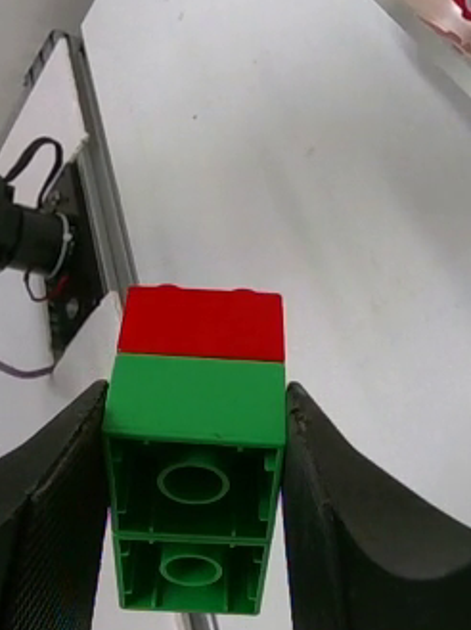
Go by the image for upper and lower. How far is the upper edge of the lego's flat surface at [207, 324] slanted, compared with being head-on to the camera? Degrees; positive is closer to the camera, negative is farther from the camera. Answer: -45
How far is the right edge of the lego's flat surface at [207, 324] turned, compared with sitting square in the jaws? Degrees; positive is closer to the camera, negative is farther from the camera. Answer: -2
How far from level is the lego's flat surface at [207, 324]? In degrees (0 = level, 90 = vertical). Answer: 59°.
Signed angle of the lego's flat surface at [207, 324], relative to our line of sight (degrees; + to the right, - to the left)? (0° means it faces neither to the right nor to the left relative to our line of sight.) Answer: 1
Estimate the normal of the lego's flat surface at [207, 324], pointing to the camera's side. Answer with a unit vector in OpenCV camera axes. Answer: x=0.04, y=-0.72, z=-0.70
